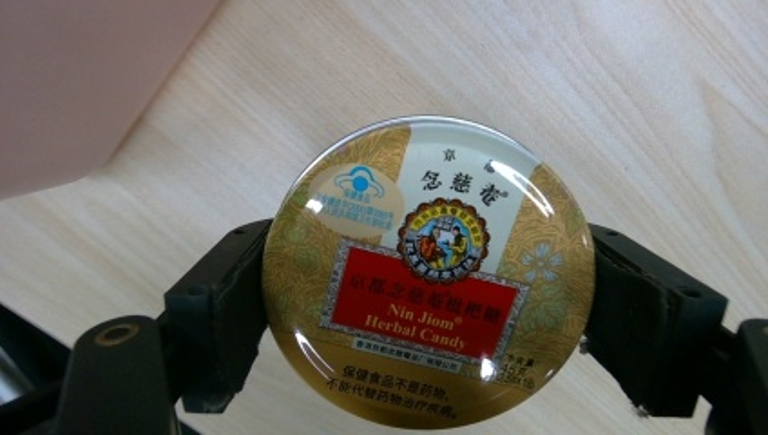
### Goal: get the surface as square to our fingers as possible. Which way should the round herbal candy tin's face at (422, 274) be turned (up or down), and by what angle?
turn it 5 degrees down

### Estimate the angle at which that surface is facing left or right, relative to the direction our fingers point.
1 degree left

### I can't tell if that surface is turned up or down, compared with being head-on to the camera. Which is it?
down

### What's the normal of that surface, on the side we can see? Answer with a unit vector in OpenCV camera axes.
x=-0.02, y=0.22, z=-0.98

